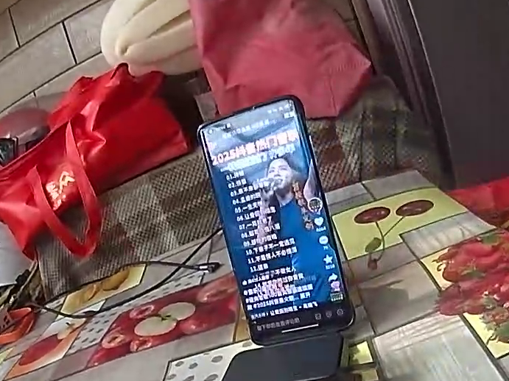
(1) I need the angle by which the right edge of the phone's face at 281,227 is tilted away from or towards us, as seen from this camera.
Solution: Towards by 16 deg
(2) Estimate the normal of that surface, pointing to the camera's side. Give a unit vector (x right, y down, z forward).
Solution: [-0.32, -0.04, -0.95]
